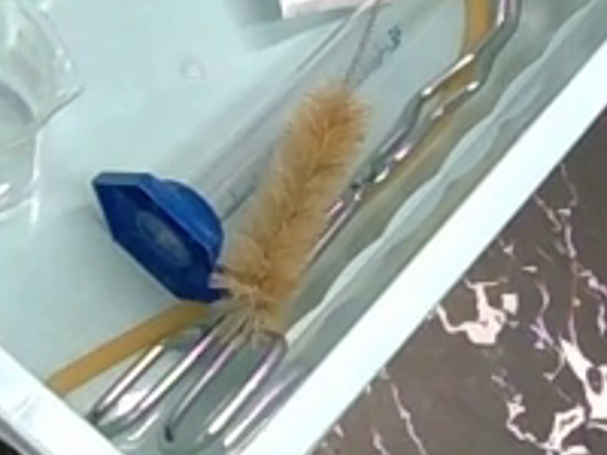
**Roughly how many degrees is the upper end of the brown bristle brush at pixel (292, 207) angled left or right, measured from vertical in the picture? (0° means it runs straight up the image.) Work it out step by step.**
Ends: upper (347, 86); lower (237, 328)
Result: right by 24 deg

